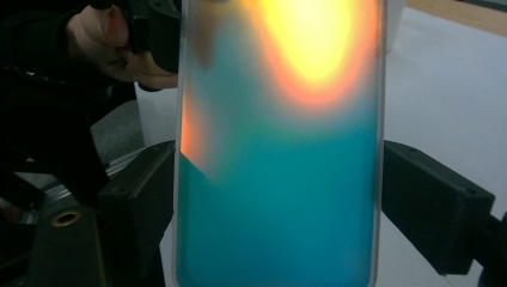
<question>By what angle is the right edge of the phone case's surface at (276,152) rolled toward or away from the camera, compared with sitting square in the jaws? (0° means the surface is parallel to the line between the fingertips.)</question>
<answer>toward by 1 deg</answer>
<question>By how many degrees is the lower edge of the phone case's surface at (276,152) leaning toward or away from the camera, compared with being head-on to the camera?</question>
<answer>toward by 3 deg</answer>
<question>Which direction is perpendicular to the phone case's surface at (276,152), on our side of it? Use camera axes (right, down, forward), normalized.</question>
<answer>[0.00, -0.09, -1.00]</answer>
